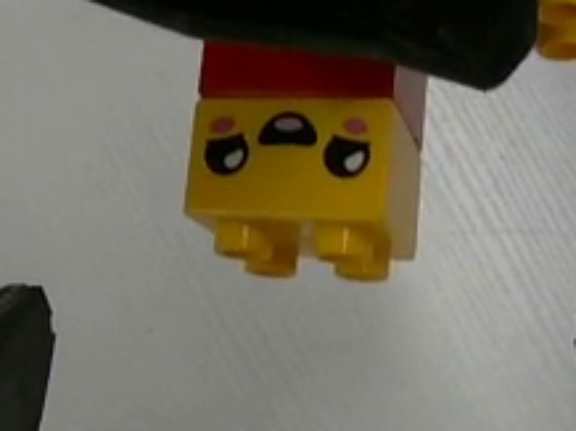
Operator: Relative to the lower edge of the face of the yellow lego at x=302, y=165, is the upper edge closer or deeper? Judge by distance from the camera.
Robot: deeper
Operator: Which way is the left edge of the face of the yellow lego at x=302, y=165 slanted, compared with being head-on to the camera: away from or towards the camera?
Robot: away from the camera
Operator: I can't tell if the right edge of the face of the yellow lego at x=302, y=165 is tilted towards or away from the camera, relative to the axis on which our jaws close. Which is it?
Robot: towards the camera
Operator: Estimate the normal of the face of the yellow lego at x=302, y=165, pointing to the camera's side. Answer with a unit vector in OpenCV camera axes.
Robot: [-0.21, -0.15, -0.97]
